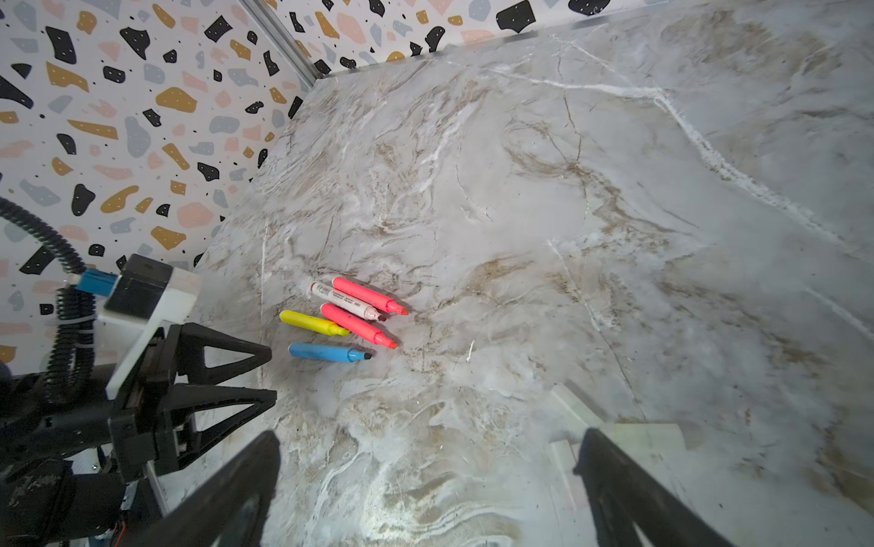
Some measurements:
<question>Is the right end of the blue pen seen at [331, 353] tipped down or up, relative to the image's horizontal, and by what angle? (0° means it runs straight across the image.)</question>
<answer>Down by 5°.</answer>
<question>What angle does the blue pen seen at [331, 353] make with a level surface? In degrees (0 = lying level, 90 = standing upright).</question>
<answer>3°.</answer>
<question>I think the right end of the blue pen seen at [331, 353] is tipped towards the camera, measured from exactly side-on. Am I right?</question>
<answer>Yes.</answer>
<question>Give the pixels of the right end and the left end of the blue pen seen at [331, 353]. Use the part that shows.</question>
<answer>[371, 357] and [288, 349]</answer>
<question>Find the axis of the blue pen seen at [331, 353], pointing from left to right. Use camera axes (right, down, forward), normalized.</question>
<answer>[0.91, -0.04, -0.42]</answer>
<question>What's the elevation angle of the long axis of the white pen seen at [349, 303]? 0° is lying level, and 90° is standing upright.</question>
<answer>2°.</answer>
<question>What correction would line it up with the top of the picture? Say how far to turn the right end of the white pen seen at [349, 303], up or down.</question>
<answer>Turn it up by 25°.</answer>
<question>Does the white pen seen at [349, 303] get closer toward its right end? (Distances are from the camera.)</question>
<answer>Yes.</answer>
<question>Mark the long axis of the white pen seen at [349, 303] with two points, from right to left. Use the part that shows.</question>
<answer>[385, 319] and [311, 285]</answer>
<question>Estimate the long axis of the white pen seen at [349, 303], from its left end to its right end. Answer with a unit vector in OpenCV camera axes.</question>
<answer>[0.81, 0.23, -0.54]</answer>
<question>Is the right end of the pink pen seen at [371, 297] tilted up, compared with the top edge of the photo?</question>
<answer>No.</answer>
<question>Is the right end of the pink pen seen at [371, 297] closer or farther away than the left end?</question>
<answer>Closer.</answer>
